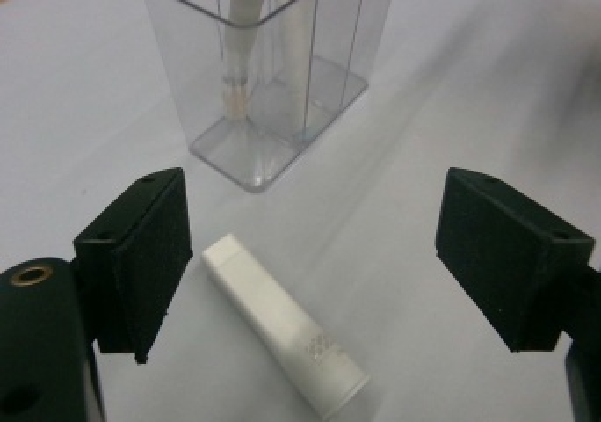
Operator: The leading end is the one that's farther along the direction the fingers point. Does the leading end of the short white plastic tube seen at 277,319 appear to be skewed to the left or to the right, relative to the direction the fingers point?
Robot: To the left.
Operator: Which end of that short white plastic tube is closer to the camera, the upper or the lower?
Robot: The lower end.
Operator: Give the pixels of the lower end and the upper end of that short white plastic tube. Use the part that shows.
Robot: 347,402 and 213,242
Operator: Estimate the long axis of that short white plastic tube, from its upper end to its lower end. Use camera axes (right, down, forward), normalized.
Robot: [0.66, 0.64, -0.40]
